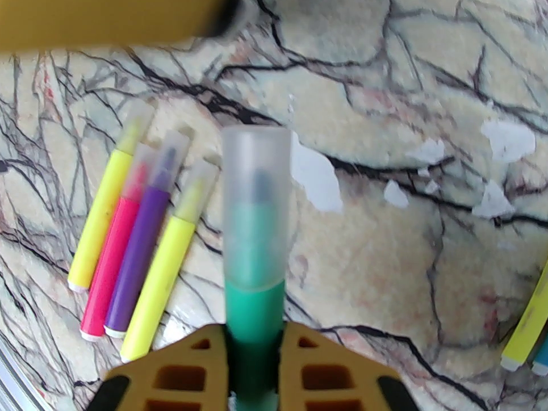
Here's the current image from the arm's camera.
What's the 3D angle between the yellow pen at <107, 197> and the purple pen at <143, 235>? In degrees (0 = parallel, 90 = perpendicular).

2°

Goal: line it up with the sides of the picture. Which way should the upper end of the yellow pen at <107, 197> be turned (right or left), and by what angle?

turn it 21° left

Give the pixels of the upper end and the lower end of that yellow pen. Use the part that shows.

<145, 102> and <75, 291>

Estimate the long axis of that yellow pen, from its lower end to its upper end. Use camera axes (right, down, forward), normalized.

(0.31, -0.94, 0.11)

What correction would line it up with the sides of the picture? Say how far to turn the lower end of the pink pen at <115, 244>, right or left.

turn it 18° right

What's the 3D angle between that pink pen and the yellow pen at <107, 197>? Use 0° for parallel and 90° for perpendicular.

2°

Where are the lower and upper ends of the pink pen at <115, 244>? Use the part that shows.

<88, 340> and <149, 146>

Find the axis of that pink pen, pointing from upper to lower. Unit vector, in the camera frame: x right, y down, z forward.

(-0.29, 0.95, -0.09)

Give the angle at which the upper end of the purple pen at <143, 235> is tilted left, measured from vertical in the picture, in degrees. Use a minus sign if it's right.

-18

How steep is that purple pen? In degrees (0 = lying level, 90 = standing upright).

2°

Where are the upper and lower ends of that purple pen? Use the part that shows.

<179, 132> and <113, 337>

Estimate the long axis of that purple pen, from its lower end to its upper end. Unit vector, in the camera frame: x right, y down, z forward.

(0.28, -0.95, 0.12)

